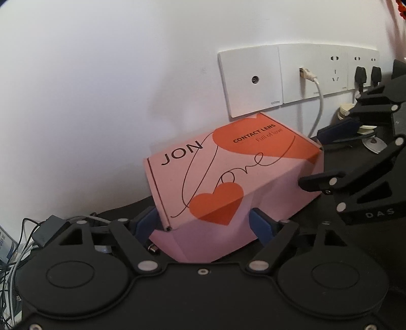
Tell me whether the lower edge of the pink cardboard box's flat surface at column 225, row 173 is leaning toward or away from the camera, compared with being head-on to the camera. Toward.
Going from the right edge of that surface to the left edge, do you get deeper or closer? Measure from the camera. Deeper.
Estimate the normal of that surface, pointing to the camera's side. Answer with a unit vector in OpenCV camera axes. x=-0.19, y=-0.76, z=-0.63
